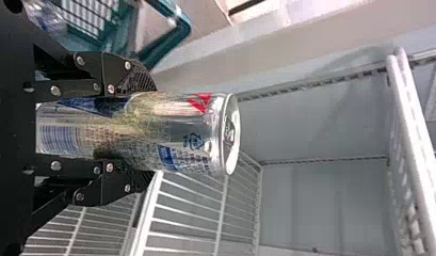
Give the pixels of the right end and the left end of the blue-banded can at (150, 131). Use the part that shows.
(239, 138) and (35, 122)

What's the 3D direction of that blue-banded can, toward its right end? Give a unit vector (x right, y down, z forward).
x=0.97, y=0.07, z=-0.25

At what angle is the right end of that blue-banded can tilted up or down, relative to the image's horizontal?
4° down

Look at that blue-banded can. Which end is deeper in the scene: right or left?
the left end

